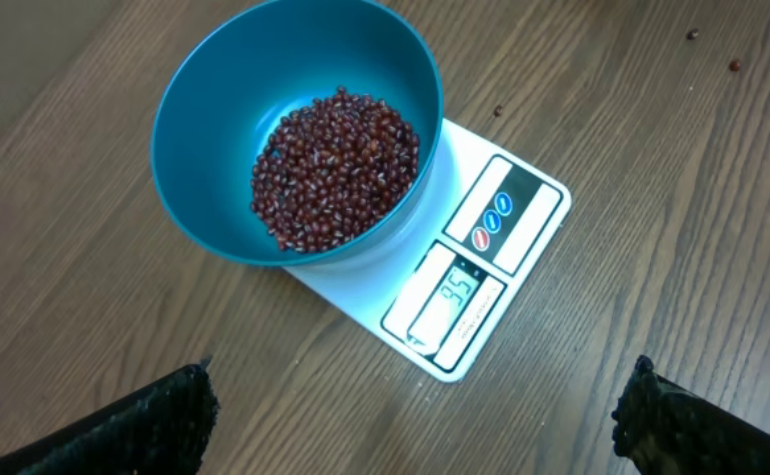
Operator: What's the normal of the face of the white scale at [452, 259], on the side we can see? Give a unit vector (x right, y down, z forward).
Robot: [-0.15, -0.23, -0.96]
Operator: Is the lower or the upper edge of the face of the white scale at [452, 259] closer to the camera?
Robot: Lower
